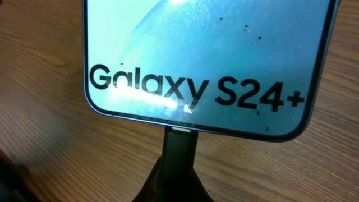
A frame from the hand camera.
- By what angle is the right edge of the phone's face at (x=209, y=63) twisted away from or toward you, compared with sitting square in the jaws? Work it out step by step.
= Normal (right, down, forward): x=-0.15, y=0.21, z=-0.96
Line between the fingertips: x=1.00, y=0.01, z=0.00
Result: 9 degrees toward
